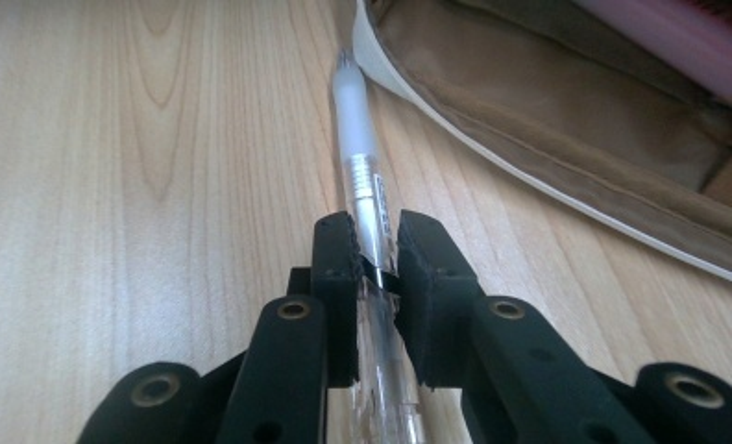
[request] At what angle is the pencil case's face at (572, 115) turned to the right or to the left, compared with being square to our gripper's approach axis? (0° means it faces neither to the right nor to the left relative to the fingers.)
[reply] Left by 8°
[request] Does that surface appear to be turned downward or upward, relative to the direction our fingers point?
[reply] Up
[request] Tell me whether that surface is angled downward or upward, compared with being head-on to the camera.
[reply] Up
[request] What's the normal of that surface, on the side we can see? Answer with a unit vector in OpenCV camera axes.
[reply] [-0.04, -0.37, -0.93]
